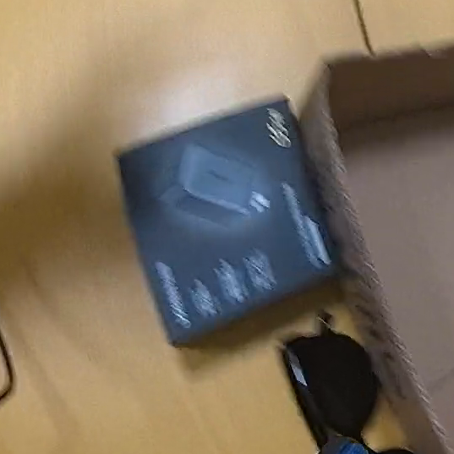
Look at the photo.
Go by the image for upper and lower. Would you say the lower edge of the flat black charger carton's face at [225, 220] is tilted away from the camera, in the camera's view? No
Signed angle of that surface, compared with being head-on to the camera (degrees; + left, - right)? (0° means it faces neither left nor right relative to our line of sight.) -3
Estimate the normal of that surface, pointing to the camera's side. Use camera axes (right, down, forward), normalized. (0.05, -0.18, -0.98)
